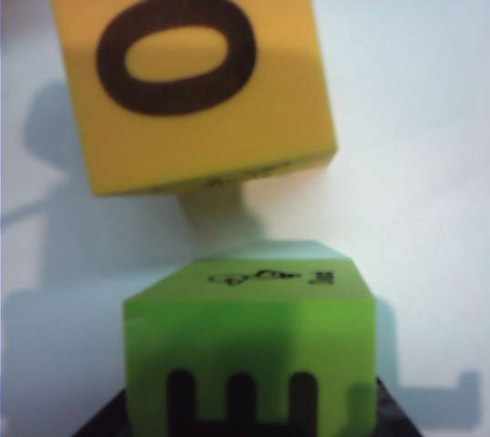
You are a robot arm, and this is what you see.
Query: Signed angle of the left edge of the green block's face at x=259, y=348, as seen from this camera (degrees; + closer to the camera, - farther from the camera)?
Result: -7
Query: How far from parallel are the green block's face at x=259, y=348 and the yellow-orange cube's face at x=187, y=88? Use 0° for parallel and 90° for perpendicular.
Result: 1°
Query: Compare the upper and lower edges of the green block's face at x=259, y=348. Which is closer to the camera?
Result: upper
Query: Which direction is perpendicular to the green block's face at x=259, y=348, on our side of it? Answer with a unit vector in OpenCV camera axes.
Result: [-0.15, 0.07, -0.99]
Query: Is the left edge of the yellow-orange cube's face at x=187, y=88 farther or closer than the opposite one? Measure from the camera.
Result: farther
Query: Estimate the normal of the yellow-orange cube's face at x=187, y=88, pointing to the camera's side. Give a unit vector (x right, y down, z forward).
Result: [-0.16, 0.07, -0.98]
